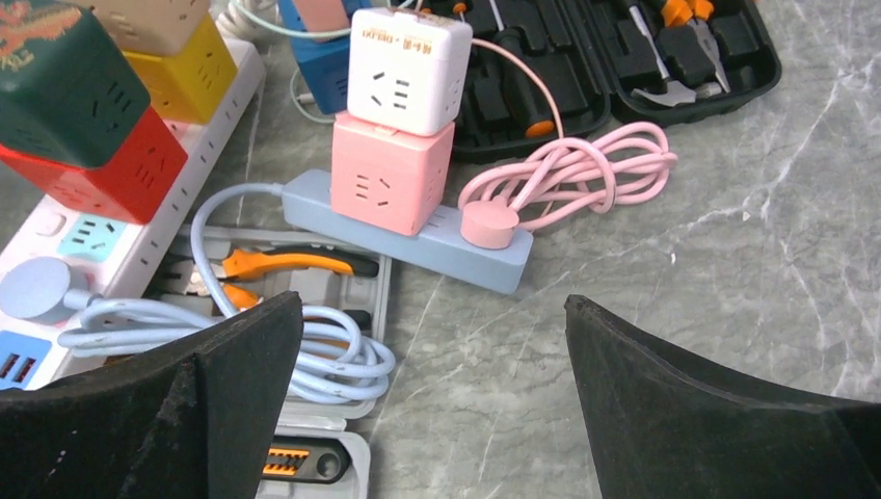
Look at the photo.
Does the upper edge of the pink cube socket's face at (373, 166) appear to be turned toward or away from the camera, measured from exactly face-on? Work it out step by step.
Normal (right, down, forward): [-0.31, 0.50, -0.81]
Result: toward

